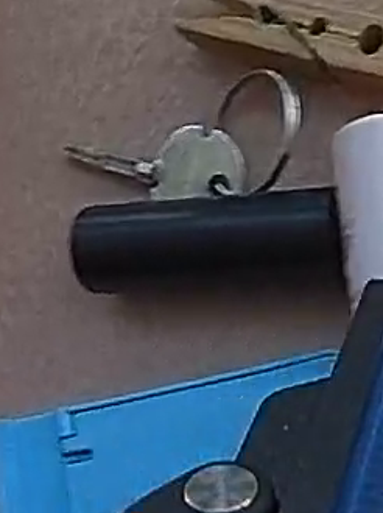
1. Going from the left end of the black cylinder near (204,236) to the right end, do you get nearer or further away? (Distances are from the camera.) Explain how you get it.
Ends: right (339,220); left (70,250)
Axis, left to right (right, down, forward): [0.89, -0.10, -0.44]
Result: Nearer.
